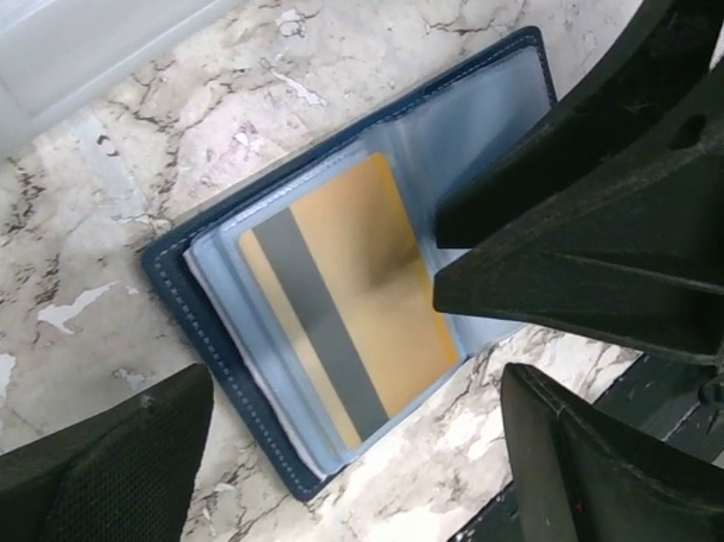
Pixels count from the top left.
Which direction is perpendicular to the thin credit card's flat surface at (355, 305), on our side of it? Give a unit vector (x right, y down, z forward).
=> x=0.55, y=0.19, z=-0.82
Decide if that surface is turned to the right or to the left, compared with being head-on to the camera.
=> Right.
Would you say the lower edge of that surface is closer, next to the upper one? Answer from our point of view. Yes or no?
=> No.
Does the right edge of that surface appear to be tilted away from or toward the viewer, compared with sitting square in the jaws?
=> Away.
